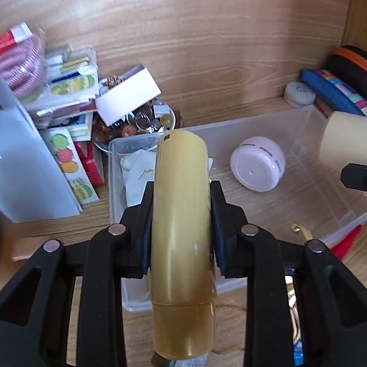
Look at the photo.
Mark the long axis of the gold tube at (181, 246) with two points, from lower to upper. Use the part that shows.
(180, 359) and (183, 129)

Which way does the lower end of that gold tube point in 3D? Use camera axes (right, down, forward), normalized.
x=-0.01, y=0.89, z=-0.46

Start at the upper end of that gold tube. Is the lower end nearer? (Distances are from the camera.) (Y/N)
Y

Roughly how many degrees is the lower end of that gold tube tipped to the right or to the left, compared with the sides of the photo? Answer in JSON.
{"direction": "left", "degrees": 1}

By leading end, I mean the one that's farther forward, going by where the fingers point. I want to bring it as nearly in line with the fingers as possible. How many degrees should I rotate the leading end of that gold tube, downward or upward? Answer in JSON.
{"turn": "down", "degrees": 34}

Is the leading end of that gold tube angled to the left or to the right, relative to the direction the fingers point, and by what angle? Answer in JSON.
{"direction": "right", "degrees": 1}

